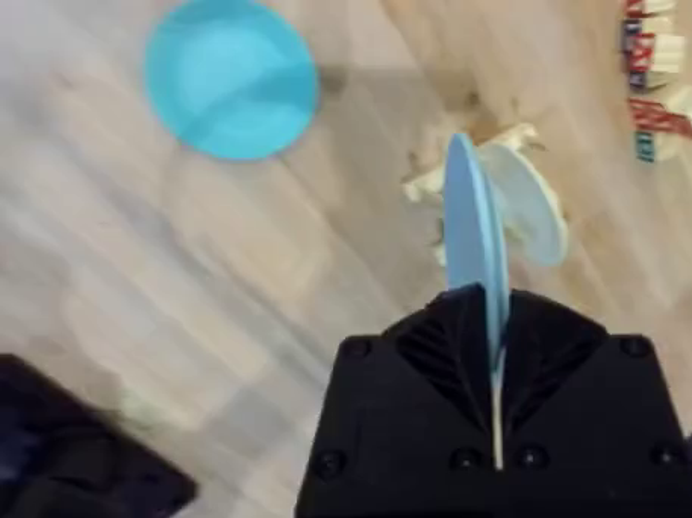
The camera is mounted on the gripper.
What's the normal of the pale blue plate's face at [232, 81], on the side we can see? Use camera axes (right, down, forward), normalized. x=0.11, y=0.31, z=-0.94
